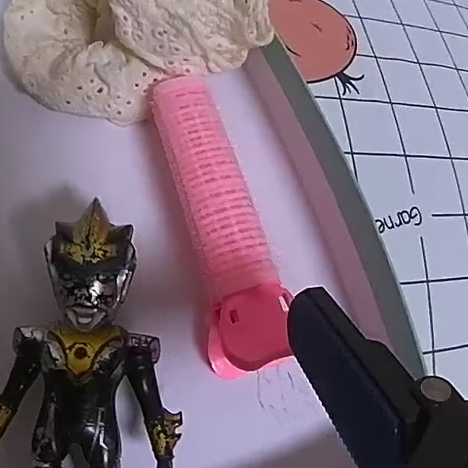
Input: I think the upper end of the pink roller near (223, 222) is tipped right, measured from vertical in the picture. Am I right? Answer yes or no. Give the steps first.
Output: Ends: upper (175, 77); lower (263, 368)
Result: No
